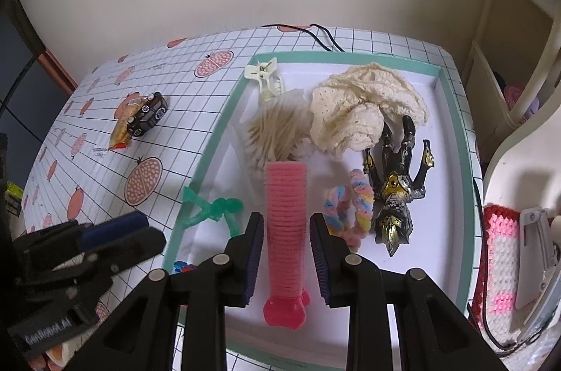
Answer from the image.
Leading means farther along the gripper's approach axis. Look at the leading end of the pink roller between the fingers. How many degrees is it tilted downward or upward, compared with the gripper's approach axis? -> up by 73°
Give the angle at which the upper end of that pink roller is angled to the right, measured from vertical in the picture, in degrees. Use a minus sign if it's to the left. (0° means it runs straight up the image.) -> 0
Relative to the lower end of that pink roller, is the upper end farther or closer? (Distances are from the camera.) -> closer
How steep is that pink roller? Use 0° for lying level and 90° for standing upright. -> 26°
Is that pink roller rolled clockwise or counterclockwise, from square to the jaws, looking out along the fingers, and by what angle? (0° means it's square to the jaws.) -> CCW by 1°
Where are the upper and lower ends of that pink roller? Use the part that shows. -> (286, 161) and (287, 329)
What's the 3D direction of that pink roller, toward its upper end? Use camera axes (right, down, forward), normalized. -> (-0.01, -1.00, -0.07)
